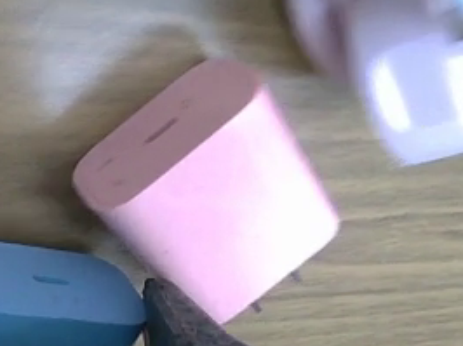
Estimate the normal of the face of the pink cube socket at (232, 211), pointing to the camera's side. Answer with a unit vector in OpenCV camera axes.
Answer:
x=0.46, y=0.32, z=-0.83
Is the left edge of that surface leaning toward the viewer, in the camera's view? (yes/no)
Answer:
yes
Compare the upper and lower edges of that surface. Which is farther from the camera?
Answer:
lower
